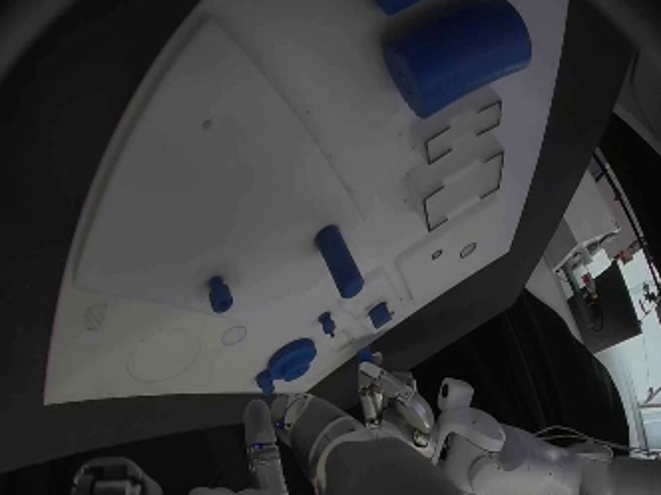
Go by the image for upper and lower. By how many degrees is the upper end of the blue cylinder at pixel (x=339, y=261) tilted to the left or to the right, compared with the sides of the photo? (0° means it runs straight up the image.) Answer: 27 degrees to the left
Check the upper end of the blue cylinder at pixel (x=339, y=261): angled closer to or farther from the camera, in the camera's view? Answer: farther from the camera
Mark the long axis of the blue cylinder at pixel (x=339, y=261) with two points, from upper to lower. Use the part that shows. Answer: (x=323, y=229) and (x=355, y=294)
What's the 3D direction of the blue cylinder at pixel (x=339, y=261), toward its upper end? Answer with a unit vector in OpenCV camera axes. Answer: (-0.45, -0.72, 0.52)
